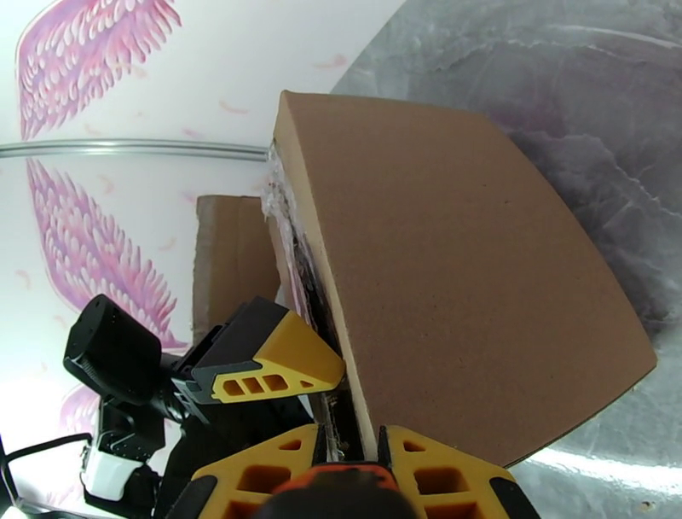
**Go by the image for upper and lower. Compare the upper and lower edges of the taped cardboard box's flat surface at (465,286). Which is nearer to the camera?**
Lower

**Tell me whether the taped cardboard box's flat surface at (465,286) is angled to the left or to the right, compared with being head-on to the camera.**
Right

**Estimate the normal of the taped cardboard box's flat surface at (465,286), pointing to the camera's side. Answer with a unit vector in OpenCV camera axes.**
[0.10, -0.57, -0.81]

